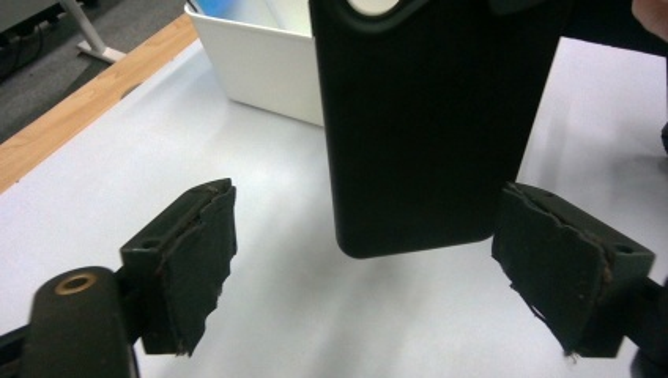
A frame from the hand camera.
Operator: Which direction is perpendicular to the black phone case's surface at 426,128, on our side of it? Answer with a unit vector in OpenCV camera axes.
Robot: (0.07, 0.59, -0.80)
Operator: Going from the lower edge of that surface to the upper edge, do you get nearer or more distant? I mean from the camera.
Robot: nearer
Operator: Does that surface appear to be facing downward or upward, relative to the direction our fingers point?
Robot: downward
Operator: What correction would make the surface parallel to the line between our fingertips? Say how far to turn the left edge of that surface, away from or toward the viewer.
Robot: turn it away from the viewer by 4 degrees
